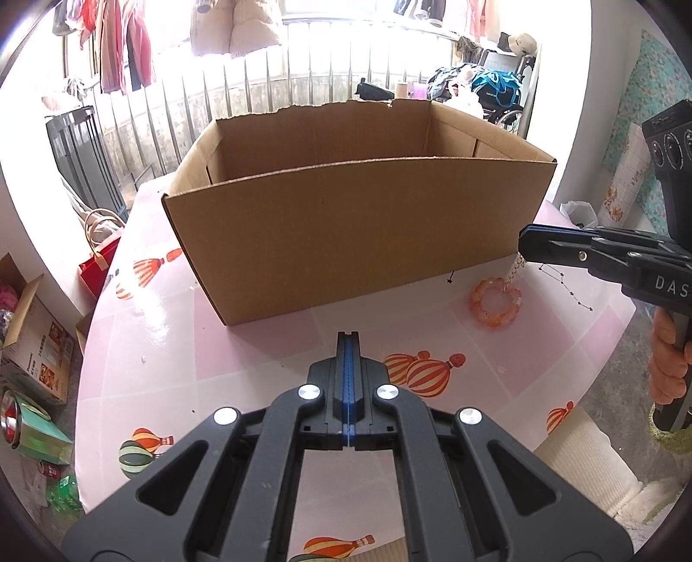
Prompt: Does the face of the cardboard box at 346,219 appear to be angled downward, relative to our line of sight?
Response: Yep.

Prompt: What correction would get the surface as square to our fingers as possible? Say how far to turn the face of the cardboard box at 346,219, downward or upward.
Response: Turn it upward by 34°.

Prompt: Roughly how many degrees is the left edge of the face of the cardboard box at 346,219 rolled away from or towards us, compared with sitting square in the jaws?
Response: Towards us by 17°.

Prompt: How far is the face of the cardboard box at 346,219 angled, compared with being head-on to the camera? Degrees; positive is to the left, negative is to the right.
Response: -21

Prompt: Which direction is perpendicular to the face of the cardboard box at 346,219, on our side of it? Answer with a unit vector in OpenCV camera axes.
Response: (0.29, 0.73, -0.61)

